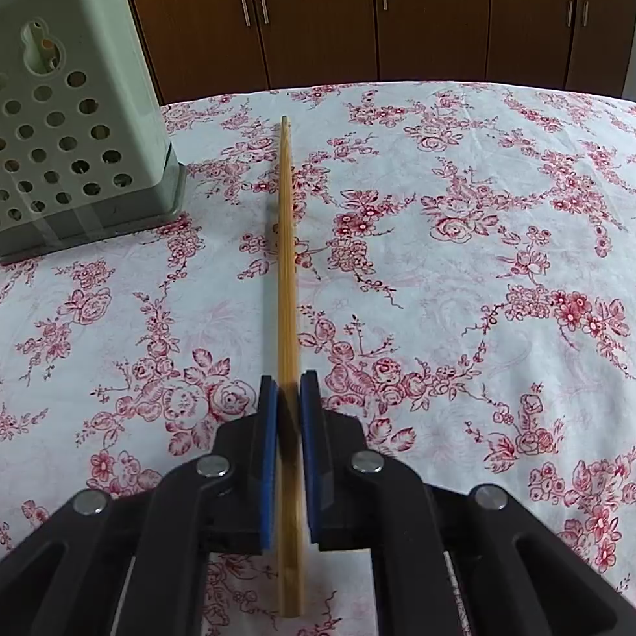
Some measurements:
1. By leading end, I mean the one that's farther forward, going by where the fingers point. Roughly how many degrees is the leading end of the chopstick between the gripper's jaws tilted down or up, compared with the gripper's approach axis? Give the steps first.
Ends: upper [284, 116]; lower [291, 617]
Axis, lower to upper (right, down, forward): [-0.06, -0.81, 0.59]
Fingers: [-0.07, -0.32, 0.94]
Result: up by 35 degrees
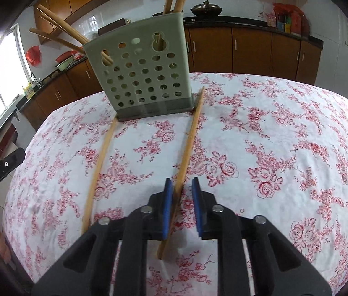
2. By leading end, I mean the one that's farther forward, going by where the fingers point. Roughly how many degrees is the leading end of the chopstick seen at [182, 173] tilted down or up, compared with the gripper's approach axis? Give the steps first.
Ends: upper [203, 86]; lower [160, 259]
Axis, lower to upper (right, down, forward): [0.25, -0.78, 0.57]
Fingers: [0.05, -0.25, 0.97]
Result: up by 38 degrees
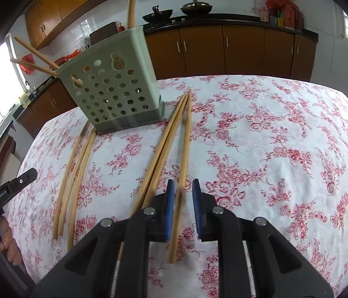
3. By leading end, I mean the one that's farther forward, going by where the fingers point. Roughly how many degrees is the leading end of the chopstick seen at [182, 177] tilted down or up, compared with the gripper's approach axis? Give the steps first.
Ends: upper [192, 90]; lower [171, 263]
Axis, lower to upper (right, down, forward): [0.14, -0.80, 0.59]
Fingers: [0.06, -0.25, 0.97]
Result: up by 39 degrees
